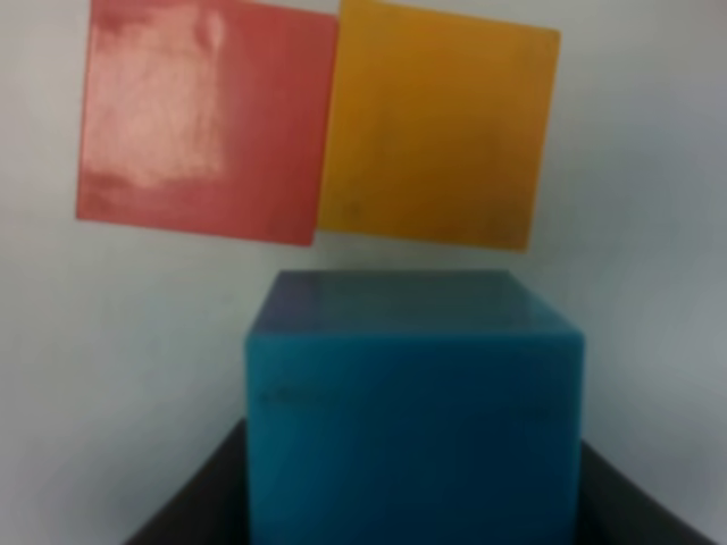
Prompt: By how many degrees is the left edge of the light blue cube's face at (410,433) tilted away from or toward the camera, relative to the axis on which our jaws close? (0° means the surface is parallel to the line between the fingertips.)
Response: Toward the camera by 3°

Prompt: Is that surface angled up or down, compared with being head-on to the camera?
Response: Down

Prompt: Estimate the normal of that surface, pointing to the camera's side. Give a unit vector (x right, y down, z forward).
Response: [0.05, 0.19, -0.98]

